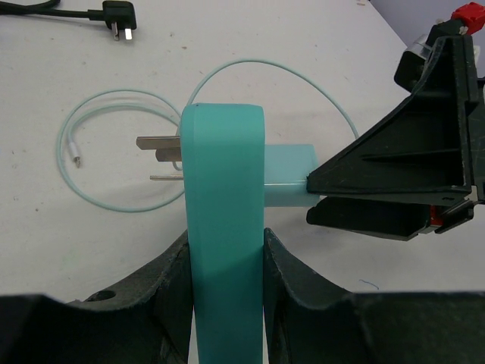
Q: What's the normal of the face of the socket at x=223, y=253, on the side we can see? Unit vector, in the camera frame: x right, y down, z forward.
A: [0.09, 0.30, -0.95]
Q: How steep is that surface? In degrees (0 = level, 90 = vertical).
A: 50°
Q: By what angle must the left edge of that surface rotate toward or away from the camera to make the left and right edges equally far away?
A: turn it away from the camera by 2°
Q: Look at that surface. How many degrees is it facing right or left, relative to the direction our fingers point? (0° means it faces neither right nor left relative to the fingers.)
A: right by 6°
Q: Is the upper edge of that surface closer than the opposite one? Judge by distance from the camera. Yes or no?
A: yes
